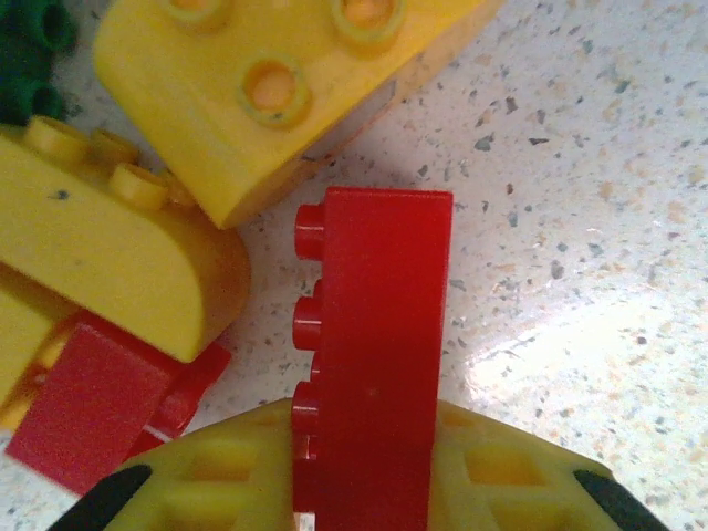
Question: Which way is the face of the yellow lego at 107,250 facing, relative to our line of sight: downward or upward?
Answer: Down

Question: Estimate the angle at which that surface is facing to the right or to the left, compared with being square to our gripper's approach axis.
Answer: 0°

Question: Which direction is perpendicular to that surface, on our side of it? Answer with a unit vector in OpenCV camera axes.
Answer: [-0.01, 0.17, -0.99]

